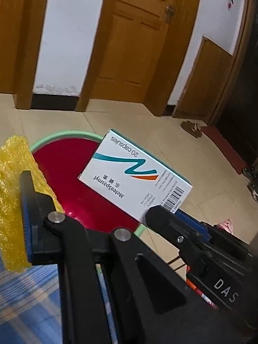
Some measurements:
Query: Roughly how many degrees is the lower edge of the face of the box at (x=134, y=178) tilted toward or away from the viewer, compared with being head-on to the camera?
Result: Away by 14 degrees.
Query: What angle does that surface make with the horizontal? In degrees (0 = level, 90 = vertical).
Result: 64 degrees.
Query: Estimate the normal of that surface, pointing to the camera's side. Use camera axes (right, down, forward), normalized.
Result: [0.00, 0.21, -0.98]
